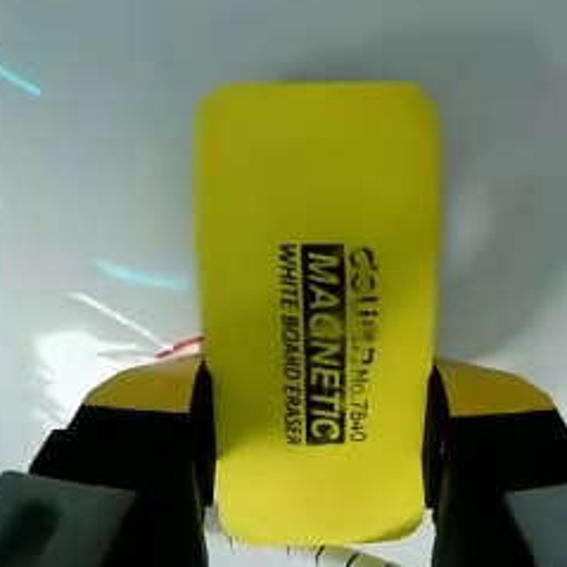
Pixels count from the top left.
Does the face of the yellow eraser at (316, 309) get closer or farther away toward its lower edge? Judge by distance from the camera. farther away
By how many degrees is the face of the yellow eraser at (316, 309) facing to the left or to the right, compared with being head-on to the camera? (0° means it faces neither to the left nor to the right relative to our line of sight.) 0 deg
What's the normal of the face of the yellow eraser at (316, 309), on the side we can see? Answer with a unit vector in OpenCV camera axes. (-0.06, 0.21, -0.98)
